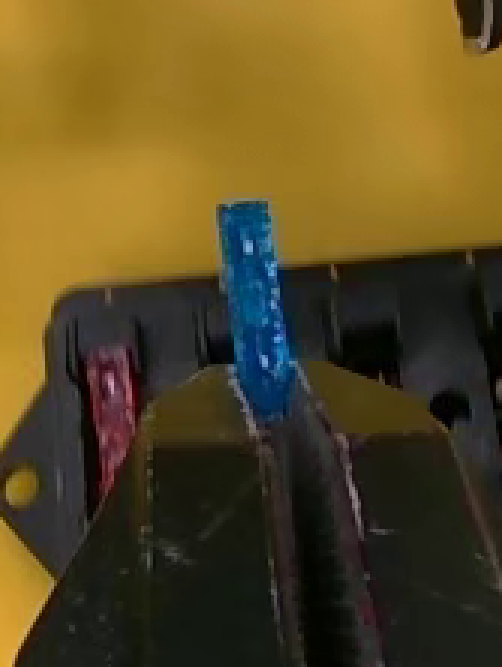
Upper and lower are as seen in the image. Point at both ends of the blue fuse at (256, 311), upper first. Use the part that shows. (241, 203) and (271, 419)
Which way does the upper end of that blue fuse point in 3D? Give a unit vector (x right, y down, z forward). (-0.10, -0.75, 0.66)
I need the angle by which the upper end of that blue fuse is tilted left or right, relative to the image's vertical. Left by 8 degrees
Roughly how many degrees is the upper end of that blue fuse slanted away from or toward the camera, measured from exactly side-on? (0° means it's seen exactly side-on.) Away by 42 degrees
